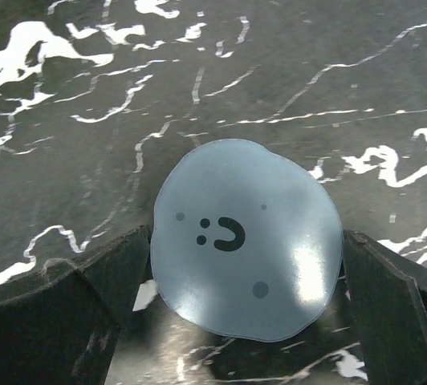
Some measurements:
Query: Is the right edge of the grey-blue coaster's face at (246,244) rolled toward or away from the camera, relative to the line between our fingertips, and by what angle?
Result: toward by 3°
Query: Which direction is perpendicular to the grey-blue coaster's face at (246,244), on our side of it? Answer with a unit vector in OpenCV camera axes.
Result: x=-0.17, y=-0.11, z=-0.98
